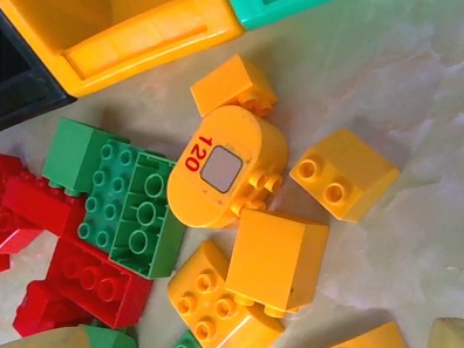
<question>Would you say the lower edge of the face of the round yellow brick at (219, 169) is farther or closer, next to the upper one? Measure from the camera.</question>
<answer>closer</answer>
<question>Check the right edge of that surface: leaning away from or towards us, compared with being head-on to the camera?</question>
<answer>towards</answer>
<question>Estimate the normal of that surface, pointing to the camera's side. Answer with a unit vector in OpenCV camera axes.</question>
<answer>(-0.50, -0.14, -0.85)</answer>
